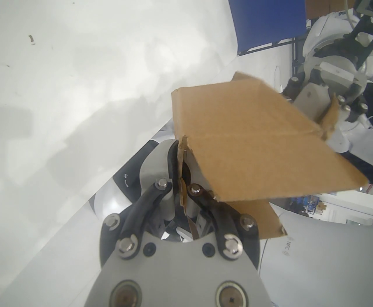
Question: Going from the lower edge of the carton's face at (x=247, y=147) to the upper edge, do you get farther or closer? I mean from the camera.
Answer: farther

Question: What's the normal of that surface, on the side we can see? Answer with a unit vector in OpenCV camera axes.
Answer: (-0.03, -0.53, -0.85)

